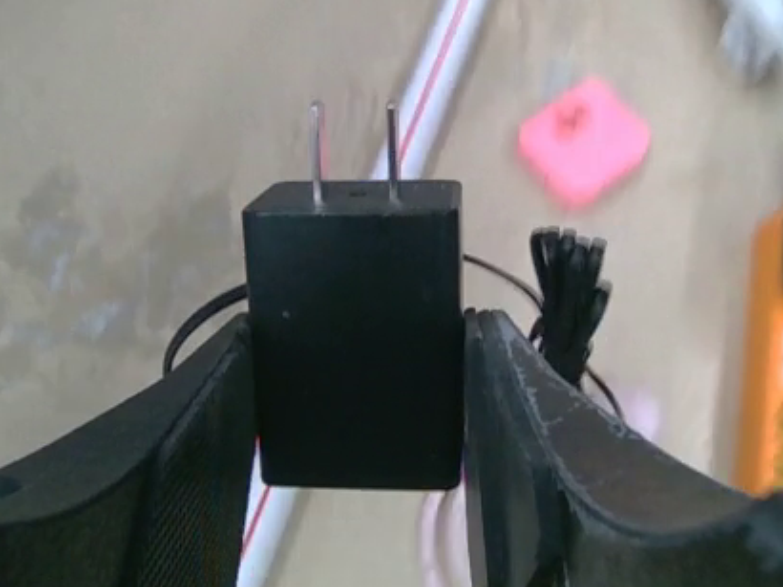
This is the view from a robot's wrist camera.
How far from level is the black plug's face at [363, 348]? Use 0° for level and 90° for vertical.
38 deg
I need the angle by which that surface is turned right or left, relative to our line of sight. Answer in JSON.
{"direction": "left", "degrees": 5}
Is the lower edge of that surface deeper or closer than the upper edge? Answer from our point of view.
Deeper
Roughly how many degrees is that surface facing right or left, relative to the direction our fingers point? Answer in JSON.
{"direction": "left", "degrees": 2}
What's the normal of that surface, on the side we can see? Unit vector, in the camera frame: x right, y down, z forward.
x=-0.04, y=0.34, z=-0.94
